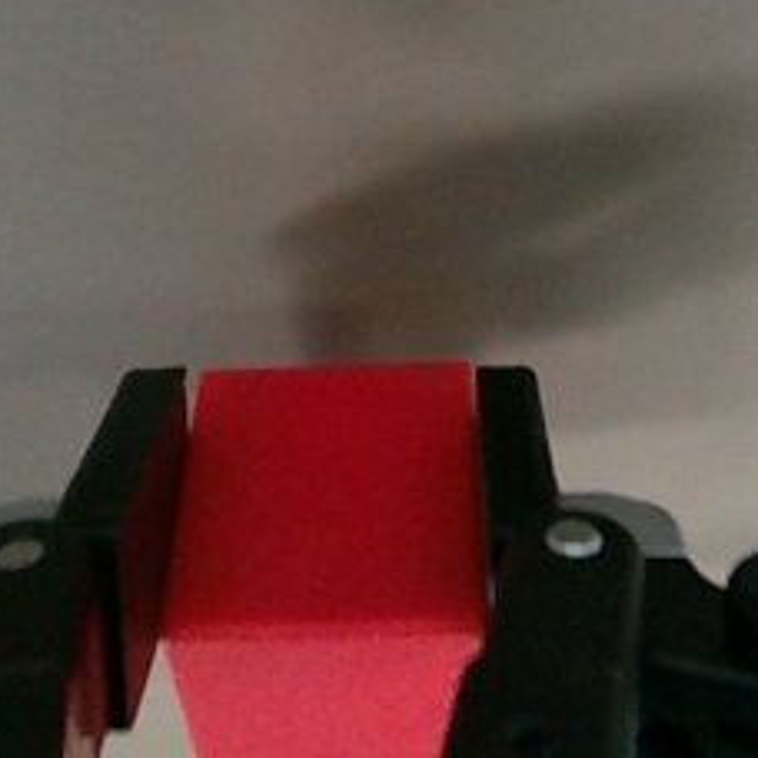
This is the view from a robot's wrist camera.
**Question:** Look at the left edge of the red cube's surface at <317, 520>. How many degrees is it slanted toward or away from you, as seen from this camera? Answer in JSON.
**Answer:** {"direction": "away", "degrees": 5}

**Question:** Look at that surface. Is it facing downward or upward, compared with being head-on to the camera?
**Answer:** up

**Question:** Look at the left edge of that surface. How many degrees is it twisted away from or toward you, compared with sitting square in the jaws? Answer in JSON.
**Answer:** {"direction": "away", "degrees": 1}

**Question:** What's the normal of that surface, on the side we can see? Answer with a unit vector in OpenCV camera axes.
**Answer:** (-0.05, -0.64, -0.77)

